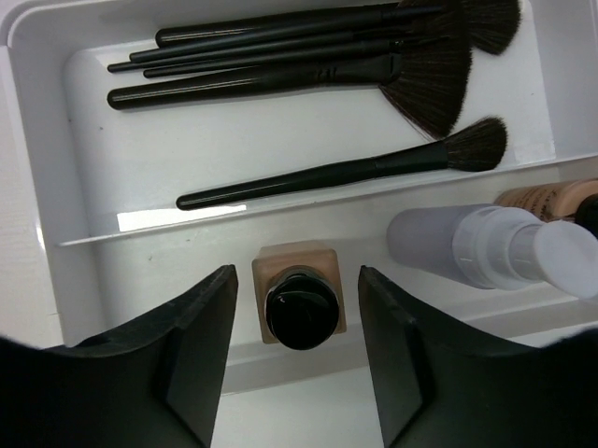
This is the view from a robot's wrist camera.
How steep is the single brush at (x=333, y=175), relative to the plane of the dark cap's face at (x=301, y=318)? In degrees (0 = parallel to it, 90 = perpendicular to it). 2°
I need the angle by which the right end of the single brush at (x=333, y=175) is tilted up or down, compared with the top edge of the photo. up by 10°
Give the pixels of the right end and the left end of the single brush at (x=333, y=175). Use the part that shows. (x=507, y=143) and (x=176, y=204)
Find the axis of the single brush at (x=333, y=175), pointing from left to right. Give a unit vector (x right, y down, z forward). (0.98, -0.19, 0.04)
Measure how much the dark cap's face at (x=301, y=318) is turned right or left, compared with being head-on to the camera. right by 2°
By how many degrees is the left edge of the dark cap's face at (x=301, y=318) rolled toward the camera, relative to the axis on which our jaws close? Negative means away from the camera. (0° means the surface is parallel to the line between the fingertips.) 2
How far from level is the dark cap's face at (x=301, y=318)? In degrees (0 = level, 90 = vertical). 3°
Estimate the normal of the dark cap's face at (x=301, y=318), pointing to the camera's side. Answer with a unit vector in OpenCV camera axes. (0.03, 0.05, -1.00)
